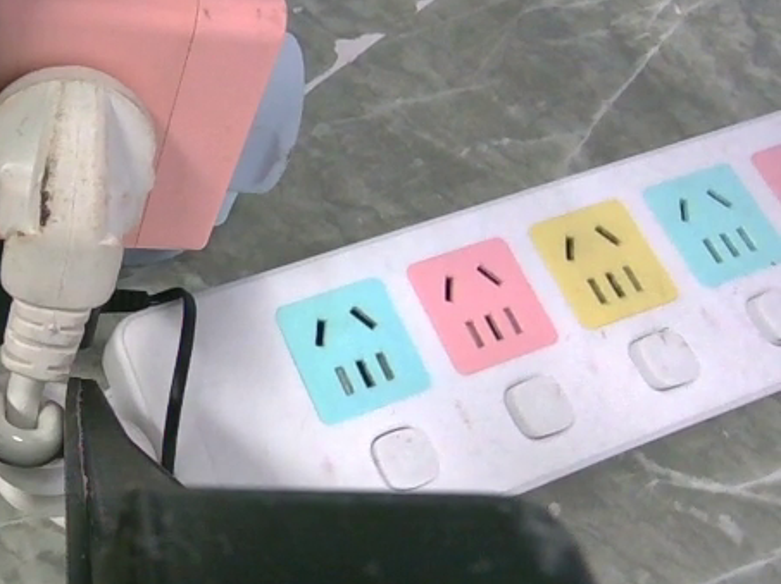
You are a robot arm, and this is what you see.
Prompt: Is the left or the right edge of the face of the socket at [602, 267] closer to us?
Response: Left

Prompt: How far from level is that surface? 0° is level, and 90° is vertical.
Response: 3 deg

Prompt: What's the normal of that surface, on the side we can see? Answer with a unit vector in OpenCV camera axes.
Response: x=0.41, y=-0.32, z=-0.85

